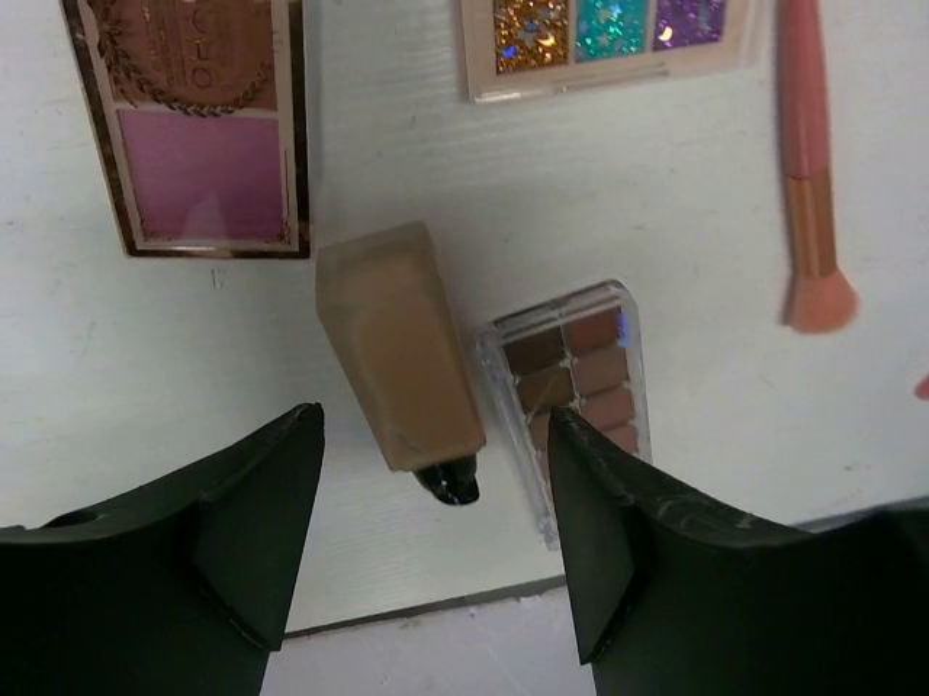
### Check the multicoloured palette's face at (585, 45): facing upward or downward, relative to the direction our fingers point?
Upward.

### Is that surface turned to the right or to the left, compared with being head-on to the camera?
To the right.

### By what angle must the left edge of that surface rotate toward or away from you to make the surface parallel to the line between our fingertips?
Turn it away from me by 11°.

